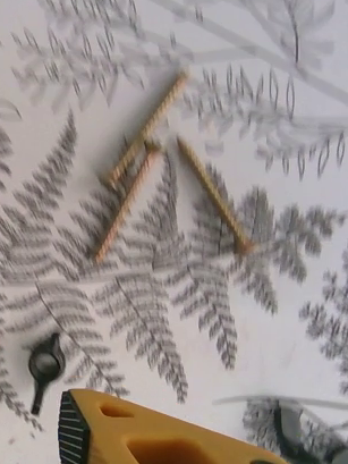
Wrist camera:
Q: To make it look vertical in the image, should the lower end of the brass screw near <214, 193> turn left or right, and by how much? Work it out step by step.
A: Ends: lower <250, 252>; upper <178, 136>
Result: turn it left by 32°
